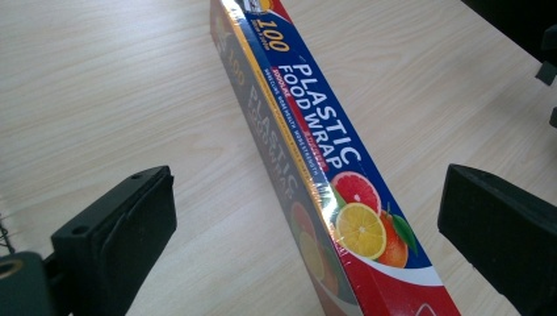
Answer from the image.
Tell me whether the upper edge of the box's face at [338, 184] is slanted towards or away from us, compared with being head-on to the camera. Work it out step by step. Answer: Normal (right, down, forward): (0.19, -0.48, -0.86)
Result: away from us
